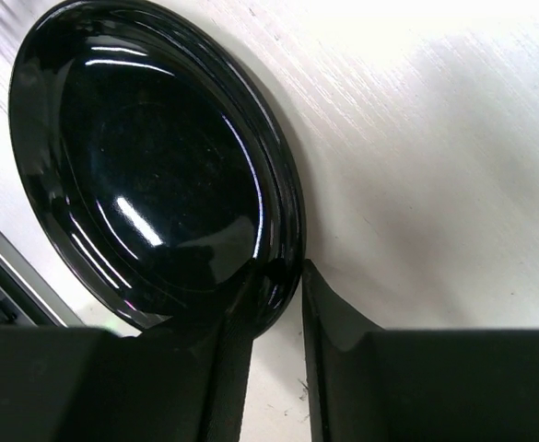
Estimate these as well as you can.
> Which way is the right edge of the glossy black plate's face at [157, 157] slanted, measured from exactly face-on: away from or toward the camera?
Toward the camera
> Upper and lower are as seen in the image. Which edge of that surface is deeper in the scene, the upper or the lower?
The lower edge
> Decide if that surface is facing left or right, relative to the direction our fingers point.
Left
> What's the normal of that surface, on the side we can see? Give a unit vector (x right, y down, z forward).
x=-0.43, y=0.36, z=-0.83
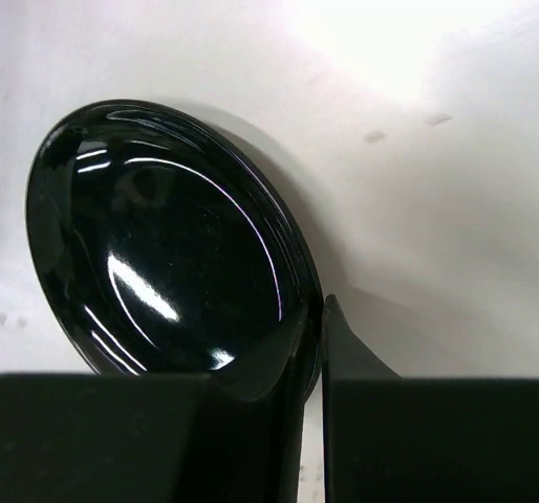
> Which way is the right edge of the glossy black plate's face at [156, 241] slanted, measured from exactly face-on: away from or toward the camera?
Toward the camera
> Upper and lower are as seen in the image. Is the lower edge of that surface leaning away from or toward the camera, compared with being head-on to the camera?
Away from the camera
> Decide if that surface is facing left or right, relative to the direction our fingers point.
Left
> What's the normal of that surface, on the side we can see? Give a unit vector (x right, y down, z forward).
x=-0.40, y=0.25, z=-0.88
